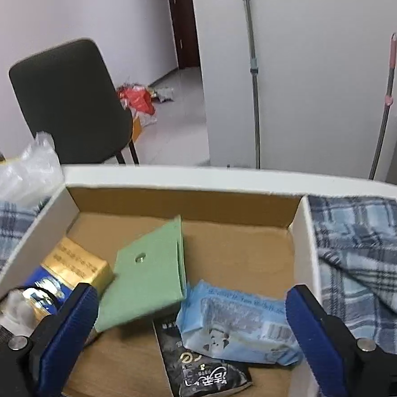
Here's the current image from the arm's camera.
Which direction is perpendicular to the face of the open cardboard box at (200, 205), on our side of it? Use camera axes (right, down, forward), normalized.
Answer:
x=-0.20, y=0.59, z=-0.78
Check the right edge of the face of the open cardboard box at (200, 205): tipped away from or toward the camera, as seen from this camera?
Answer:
toward
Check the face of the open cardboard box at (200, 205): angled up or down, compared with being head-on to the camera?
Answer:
down
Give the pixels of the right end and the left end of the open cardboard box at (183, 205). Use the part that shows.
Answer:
(298, 212) and (67, 199)
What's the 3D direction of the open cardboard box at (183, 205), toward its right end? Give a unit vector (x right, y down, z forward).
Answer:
x=0.98, y=0.05, z=-0.20
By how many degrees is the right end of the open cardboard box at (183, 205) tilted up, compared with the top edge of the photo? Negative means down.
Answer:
-3
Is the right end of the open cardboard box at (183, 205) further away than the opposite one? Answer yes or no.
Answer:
no
